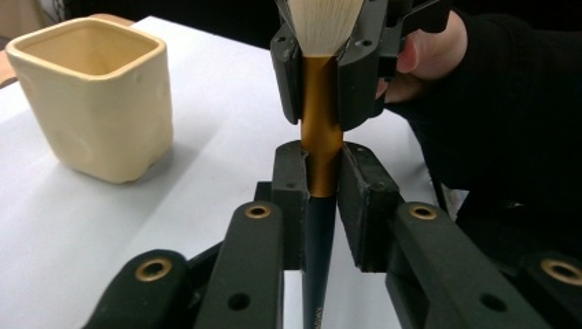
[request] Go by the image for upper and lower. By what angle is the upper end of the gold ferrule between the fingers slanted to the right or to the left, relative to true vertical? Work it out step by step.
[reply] Ends: upper (317, 57); lower (324, 196)
Axis, lower to upper (right, down, forward): x=-0.08, y=-0.97, z=-0.25
Up: x=0.19, y=-0.69, z=-0.70
Result: 24° left
